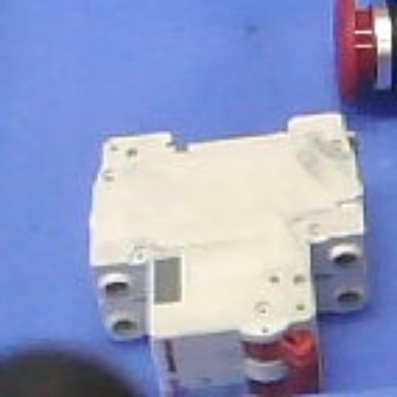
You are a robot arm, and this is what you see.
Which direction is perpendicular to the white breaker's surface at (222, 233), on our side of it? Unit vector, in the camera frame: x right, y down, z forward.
x=-0.11, y=-0.59, z=-0.80
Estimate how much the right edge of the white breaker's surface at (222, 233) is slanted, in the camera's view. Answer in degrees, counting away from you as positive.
-7
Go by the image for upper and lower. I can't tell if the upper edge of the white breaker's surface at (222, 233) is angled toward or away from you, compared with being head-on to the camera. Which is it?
away
